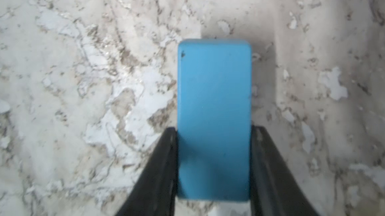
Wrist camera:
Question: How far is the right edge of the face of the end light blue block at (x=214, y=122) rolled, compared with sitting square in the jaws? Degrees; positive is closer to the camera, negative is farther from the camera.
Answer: 2

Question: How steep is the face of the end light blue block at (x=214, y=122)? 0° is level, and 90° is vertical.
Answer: 2 deg

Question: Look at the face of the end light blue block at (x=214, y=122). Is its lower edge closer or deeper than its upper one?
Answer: deeper

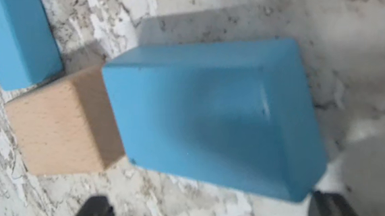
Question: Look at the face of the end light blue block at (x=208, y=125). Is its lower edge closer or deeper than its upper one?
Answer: deeper

